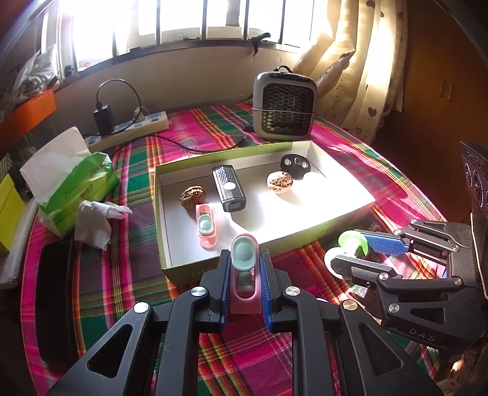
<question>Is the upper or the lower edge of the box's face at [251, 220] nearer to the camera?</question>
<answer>Lower</answer>
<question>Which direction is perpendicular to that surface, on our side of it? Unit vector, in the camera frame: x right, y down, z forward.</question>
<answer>x=0.05, y=-0.71, z=-0.71</answer>
